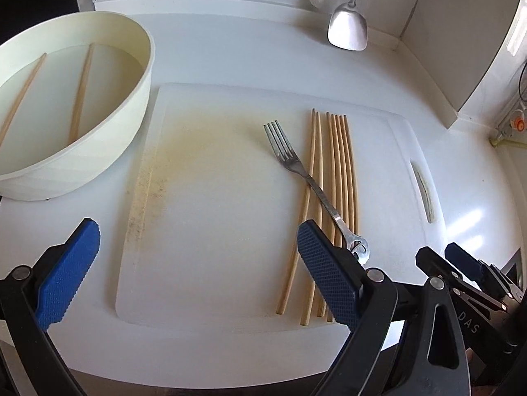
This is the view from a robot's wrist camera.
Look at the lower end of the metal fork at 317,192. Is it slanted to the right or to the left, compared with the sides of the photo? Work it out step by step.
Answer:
Ends: lower 367,261; upper 263,126
Result: Right
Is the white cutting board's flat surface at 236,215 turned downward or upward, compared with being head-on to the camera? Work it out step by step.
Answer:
Normal (right, down, forward): [0.25, -0.40, -0.88]
Result: Up
